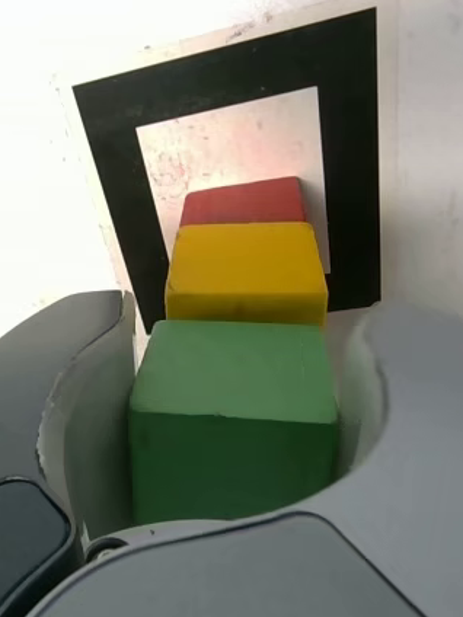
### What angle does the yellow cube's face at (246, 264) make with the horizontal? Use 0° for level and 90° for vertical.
88°

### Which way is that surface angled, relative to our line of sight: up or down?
up

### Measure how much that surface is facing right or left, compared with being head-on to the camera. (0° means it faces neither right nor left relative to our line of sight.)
right by 1°

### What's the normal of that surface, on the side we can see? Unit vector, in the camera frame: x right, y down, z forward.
[0.00, -0.82, -0.57]

